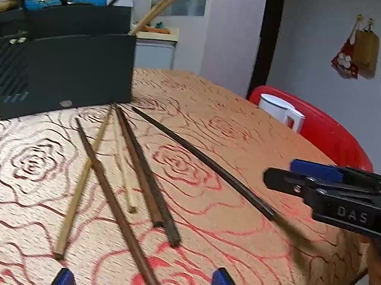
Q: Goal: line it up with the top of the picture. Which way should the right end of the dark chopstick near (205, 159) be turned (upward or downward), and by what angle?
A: turn it upward by 38°
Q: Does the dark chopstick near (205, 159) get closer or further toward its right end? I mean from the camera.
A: closer
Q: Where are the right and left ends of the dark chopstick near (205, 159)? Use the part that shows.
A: (275, 219) and (130, 107)
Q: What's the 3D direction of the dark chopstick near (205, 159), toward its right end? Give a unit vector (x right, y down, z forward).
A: (0.64, 0.46, -0.62)
